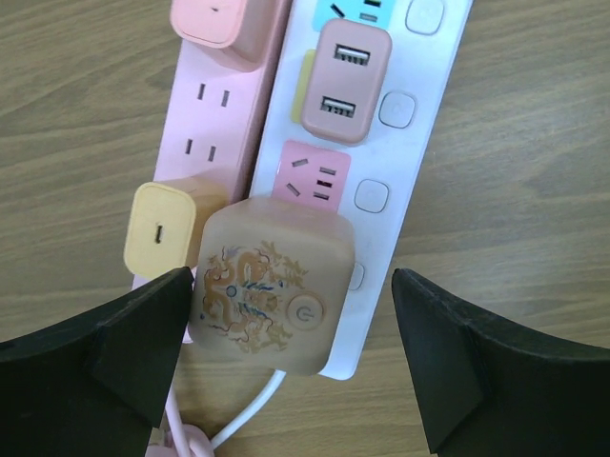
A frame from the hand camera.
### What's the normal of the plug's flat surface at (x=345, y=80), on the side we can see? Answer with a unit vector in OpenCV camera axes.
x=-0.15, y=0.22, z=-0.96

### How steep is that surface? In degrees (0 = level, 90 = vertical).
3 degrees

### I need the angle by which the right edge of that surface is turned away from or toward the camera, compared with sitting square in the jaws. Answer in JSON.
{"direction": "toward", "degrees": 8}

